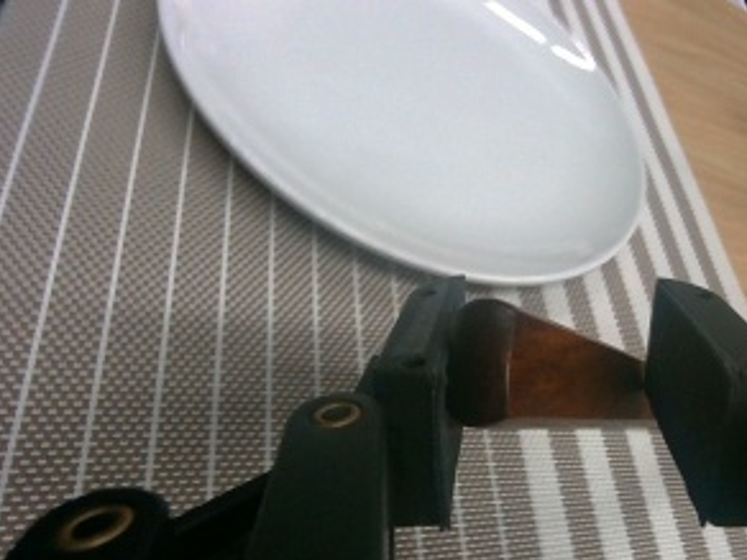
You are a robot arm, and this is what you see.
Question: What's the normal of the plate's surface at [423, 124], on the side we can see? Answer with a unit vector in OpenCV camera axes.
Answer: [0.27, -0.52, -0.81]

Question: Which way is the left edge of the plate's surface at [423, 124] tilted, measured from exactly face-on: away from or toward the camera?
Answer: toward

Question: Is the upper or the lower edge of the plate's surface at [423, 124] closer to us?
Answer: lower

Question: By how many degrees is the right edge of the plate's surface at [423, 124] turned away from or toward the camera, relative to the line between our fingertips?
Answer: 27 degrees away

